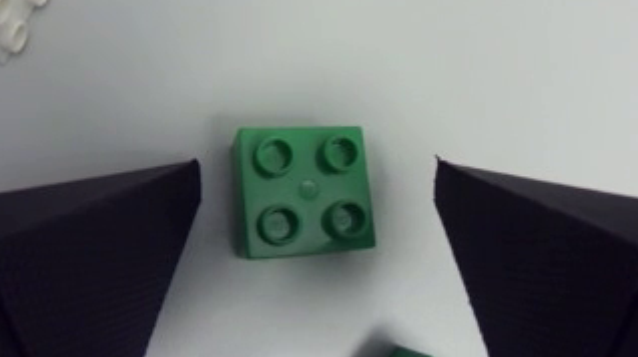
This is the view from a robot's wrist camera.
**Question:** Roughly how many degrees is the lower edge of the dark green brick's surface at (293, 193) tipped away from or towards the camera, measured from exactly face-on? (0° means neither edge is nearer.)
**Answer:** 8° towards the camera

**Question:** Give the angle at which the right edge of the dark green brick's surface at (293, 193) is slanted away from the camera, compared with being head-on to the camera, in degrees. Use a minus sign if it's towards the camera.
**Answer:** 11

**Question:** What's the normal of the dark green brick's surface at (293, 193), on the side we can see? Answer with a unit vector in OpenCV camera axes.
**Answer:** (0.24, -0.17, -0.96)

